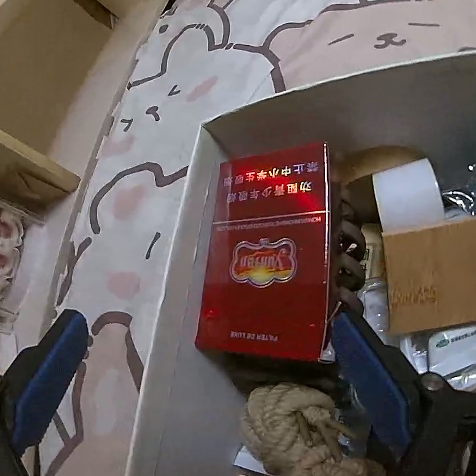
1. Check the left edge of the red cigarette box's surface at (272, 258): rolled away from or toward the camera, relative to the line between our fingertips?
Away.
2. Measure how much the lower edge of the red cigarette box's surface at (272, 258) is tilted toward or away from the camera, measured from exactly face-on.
18° toward.
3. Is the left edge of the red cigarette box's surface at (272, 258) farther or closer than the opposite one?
Farther.
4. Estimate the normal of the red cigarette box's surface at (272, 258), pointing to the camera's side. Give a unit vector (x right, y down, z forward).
(-0.51, -0.34, -0.79)
